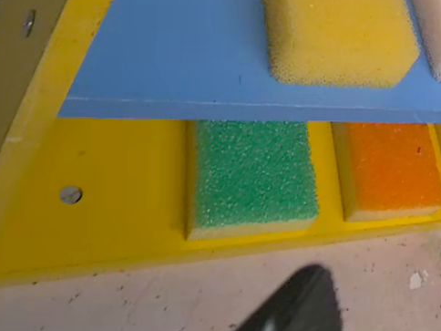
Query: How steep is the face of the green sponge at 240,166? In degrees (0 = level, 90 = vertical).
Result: 2 degrees.
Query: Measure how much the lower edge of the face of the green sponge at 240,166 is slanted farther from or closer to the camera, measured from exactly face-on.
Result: Closer by 29 degrees.
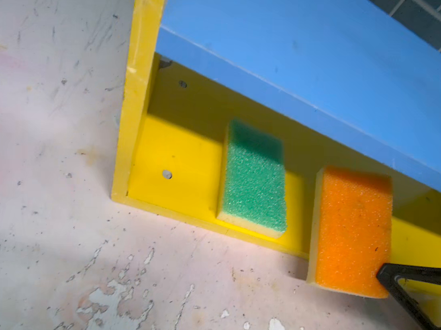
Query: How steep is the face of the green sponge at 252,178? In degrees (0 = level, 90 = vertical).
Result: 1 degree.
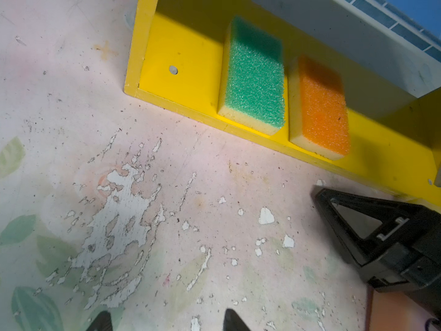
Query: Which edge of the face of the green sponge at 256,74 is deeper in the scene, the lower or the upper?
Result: Upper.
